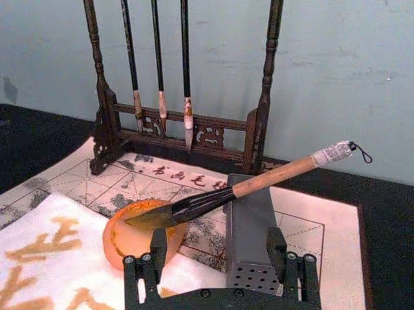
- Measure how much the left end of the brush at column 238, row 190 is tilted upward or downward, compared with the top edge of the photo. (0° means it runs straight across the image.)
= 20° downward
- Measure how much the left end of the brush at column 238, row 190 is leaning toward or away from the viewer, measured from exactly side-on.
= 17° away from the viewer
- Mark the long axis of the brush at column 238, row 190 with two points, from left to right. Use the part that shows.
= column 128, row 231 and column 356, row 146
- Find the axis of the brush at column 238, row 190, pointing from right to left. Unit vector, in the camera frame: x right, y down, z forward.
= x=-0.88, y=0.38, z=0.29
